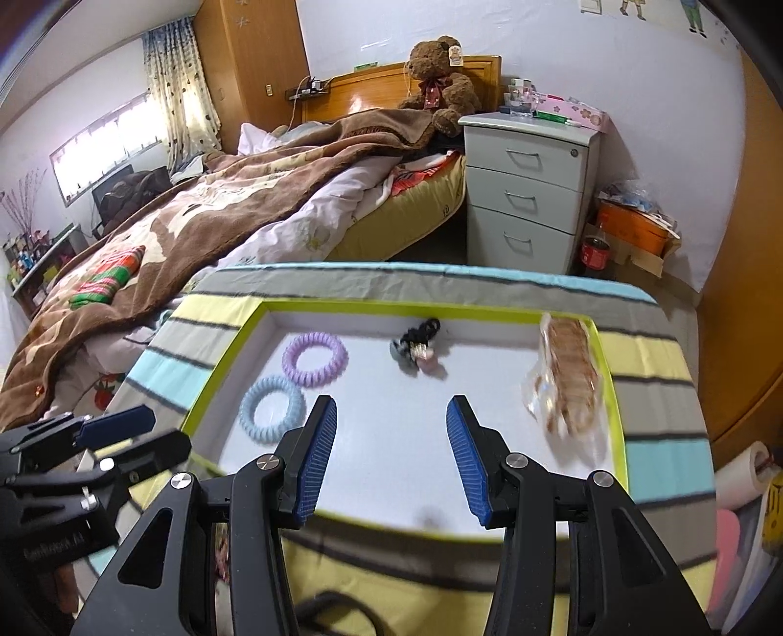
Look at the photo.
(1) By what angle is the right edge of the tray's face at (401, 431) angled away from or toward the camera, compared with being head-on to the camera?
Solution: 5 deg toward the camera
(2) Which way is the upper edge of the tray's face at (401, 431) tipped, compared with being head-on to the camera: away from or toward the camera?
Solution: away from the camera
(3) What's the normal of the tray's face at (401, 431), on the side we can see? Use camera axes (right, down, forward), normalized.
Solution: x=-0.12, y=-0.71, z=-0.70
